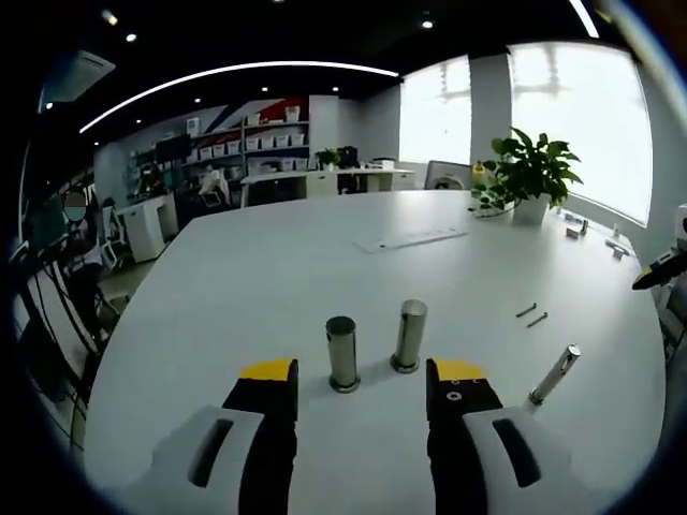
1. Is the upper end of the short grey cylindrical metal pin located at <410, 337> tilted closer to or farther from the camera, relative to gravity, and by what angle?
farther by 1 degree
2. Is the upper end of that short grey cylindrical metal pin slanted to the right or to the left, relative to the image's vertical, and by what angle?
right by 8 degrees
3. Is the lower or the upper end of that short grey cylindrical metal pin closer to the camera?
upper
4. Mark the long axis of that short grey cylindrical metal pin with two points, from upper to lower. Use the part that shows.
<415, 300> and <404, 373>
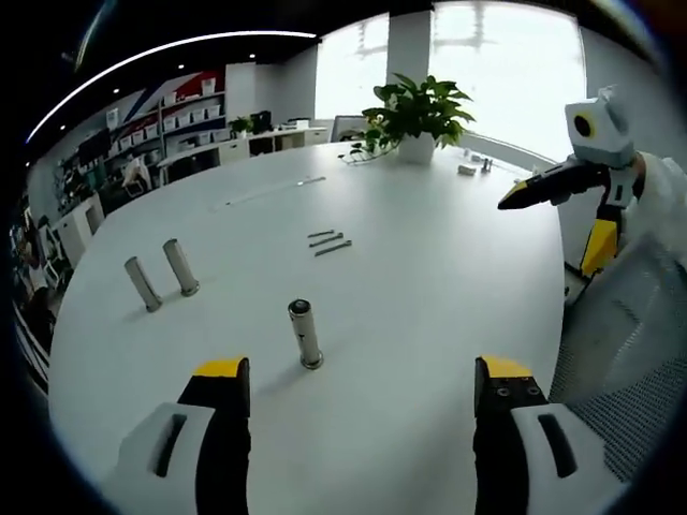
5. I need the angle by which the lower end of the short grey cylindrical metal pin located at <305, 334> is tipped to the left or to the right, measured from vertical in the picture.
right by 14 degrees
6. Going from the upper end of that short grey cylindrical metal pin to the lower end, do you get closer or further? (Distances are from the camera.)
further
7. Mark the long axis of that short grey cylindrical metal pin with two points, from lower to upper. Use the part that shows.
<314, 369> and <298, 299>
